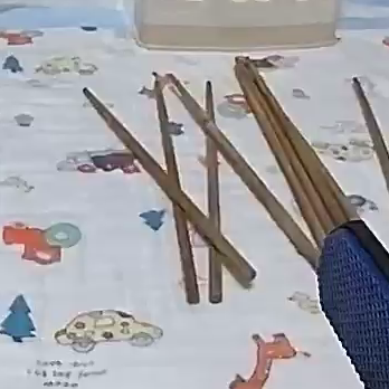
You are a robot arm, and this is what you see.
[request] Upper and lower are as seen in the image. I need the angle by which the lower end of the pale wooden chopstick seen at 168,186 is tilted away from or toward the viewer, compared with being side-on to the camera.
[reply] toward by 45 degrees
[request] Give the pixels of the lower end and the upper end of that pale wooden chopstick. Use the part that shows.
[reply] 254,281 and 83,89
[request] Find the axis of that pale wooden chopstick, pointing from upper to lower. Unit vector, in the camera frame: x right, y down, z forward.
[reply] (0.51, 0.55, -0.66)
